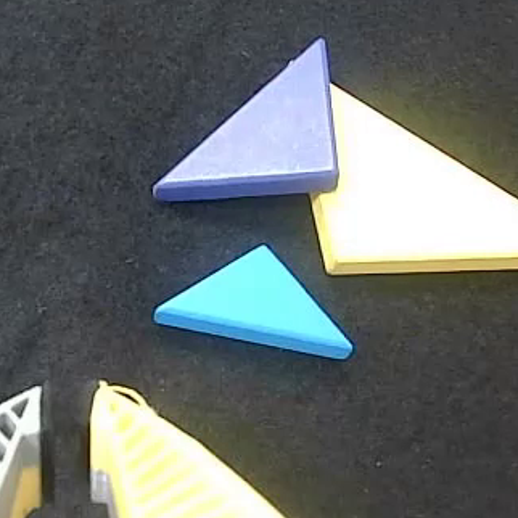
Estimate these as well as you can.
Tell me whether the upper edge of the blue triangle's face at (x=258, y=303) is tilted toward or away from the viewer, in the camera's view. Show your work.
Normal (right, down, forward): [0.19, -0.44, -0.88]
Result: Away from the viewer

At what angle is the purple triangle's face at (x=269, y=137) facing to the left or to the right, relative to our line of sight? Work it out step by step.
Normal (right, down, forward): [0.02, -0.42, -0.91]
Result: To the right by 1 degree

